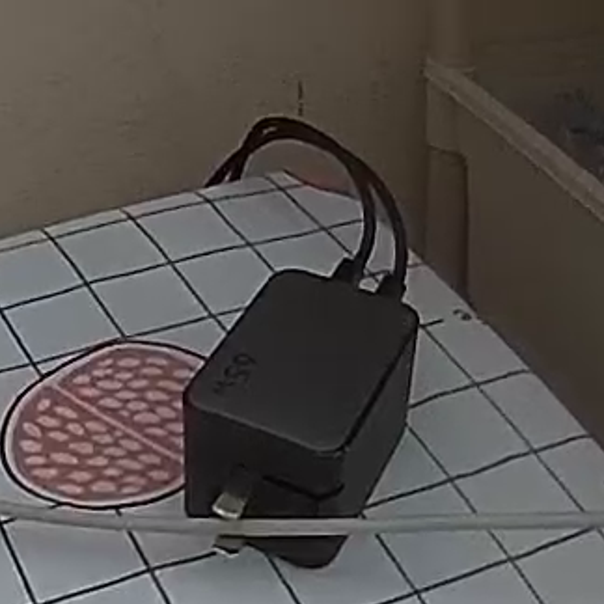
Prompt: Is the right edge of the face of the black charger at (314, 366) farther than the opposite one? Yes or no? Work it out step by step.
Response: Normal (right, down, forward): x=0.08, y=-0.81, z=-0.58
Result: yes

